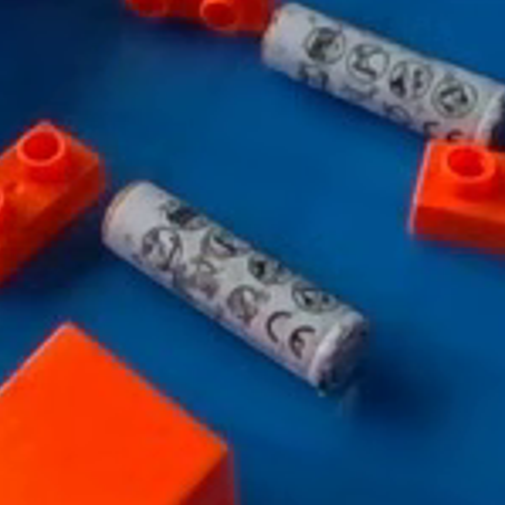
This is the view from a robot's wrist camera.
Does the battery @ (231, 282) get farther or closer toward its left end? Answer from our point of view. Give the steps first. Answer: Ends: left (111, 202); right (357, 366)
Axis, right to left (right, down, forward): x=-0.79, y=-0.51, z=0.35
Result: farther
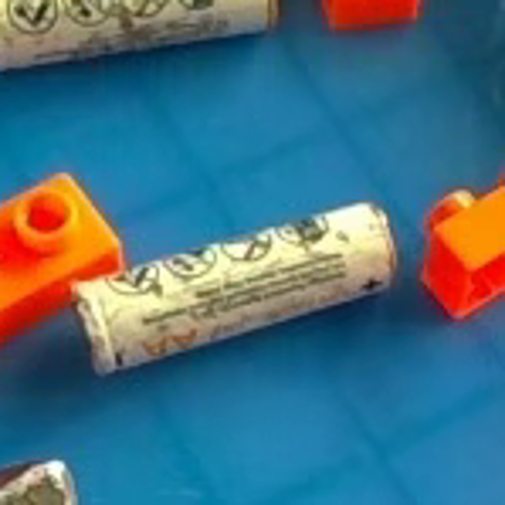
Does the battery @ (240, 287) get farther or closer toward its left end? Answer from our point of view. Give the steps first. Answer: Ends: left (84, 335); right (394, 241)
Axis, right to left (right, down, forward): x=-0.94, y=0.28, z=-0.18
Result: closer
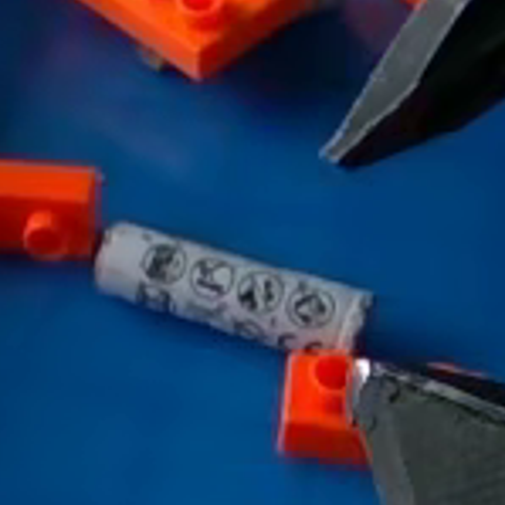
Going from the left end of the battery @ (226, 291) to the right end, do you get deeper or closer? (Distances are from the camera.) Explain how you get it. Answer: Ends: right (362, 332); left (97, 253)
Axis, left to right (right, down, forward): x=0.94, y=0.28, z=-0.19
Result: closer
